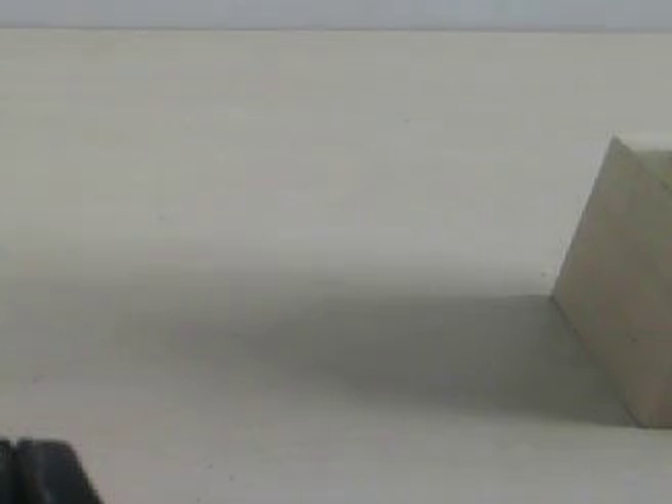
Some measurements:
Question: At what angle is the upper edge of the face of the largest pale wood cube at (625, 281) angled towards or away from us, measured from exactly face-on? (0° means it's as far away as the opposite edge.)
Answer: 3 deg away

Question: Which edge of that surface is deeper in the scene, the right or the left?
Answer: Left

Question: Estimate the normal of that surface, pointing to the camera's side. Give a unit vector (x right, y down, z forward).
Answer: (-0.96, -0.03, -0.27)

